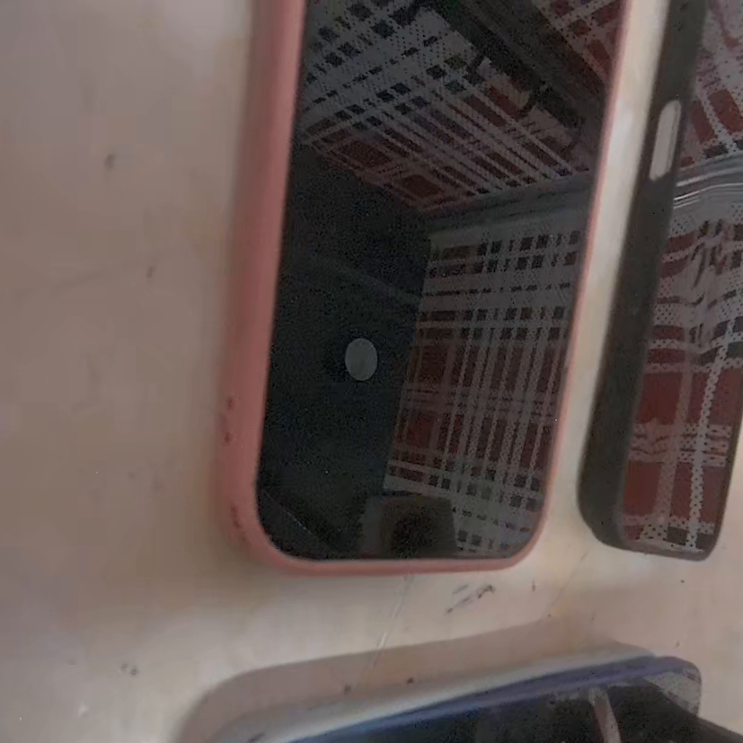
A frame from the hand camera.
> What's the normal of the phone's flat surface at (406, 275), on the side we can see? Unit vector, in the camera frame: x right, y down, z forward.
[0.60, 0.02, -0.80]
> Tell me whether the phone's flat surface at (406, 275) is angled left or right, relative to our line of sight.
right
